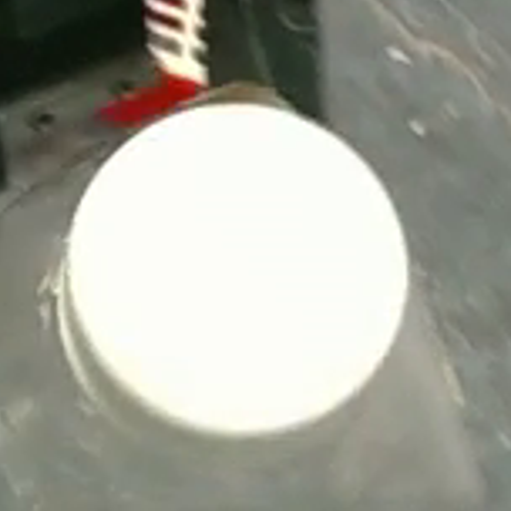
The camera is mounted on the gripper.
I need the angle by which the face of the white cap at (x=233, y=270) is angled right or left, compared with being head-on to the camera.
6° right

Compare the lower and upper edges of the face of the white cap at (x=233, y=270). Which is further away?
the upper edge

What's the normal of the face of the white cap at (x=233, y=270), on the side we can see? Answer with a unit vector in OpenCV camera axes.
(0.12, -0.29, -0.95)

